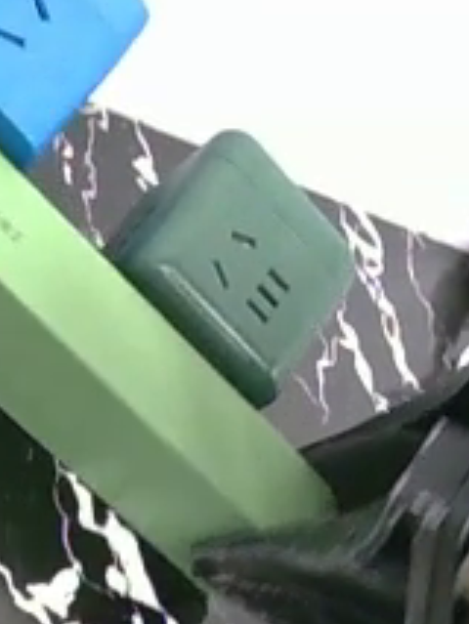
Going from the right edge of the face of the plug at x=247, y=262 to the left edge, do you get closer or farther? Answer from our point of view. Closer.
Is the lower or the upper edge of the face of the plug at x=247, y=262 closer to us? The lower edge.
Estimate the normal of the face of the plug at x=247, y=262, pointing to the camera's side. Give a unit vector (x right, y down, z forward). x=0.57, y=-0.42, z=-0.70
